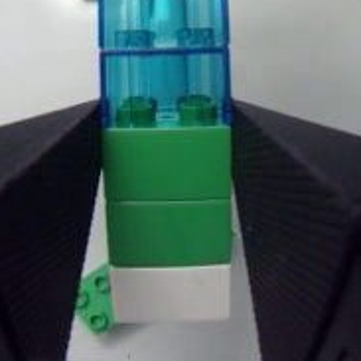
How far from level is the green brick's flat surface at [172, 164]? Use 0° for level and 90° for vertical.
22°
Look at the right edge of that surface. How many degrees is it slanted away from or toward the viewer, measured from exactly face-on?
1° toward
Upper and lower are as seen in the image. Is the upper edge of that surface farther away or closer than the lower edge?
Closer
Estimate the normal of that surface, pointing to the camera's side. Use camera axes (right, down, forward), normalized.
x=-0.01, y=0.31, z=-0.95
